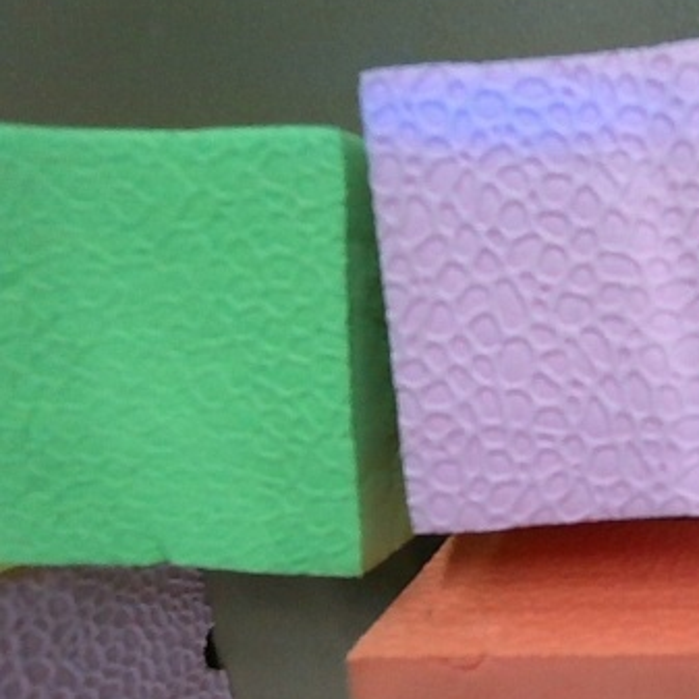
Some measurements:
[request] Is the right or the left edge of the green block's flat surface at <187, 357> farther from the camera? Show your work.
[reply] Normal (right, down, forward): x=-0.42, y=0.00, z=-0.91
Result: Left
